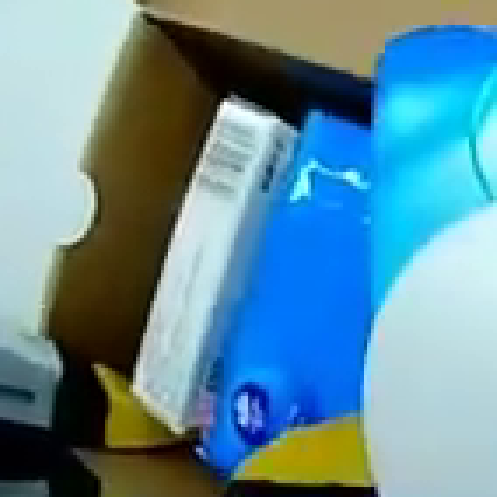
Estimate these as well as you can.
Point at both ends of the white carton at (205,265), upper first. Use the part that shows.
(264,111) and (158,422)
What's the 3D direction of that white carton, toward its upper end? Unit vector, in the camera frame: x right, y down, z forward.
[0.37, -0.92, -0.12]
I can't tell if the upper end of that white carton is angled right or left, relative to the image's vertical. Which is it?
Right
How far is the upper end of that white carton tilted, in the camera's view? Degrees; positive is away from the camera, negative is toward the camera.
-10
